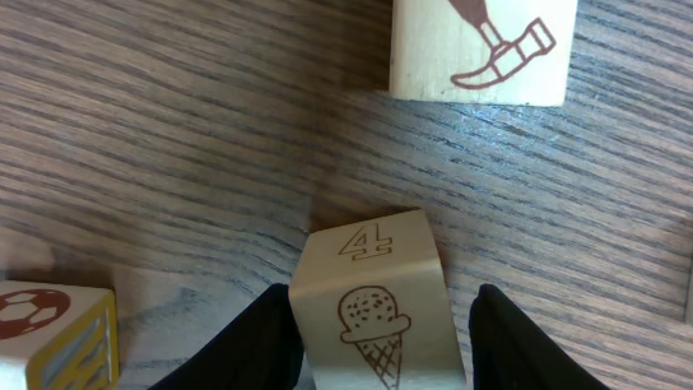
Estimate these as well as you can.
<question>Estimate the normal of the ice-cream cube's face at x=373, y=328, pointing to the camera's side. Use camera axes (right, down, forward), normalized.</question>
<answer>x=-0.08, y=0.25, z=-0.96</answer>
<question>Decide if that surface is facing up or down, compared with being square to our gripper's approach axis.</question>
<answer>Up</answer>
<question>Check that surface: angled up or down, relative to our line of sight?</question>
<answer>Down</answer>
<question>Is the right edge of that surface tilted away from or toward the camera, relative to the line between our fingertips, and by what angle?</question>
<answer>1° toward</answer>
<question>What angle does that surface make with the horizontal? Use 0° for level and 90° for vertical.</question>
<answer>2°</answer>
